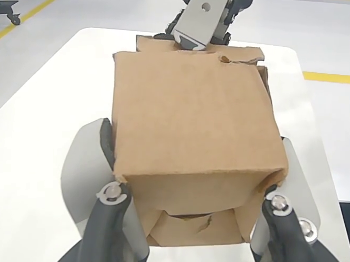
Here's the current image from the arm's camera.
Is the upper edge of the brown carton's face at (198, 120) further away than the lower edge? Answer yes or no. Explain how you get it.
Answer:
Normal (right, down, forward): (-0.01, -0.60, -0.80)
Result: Yes
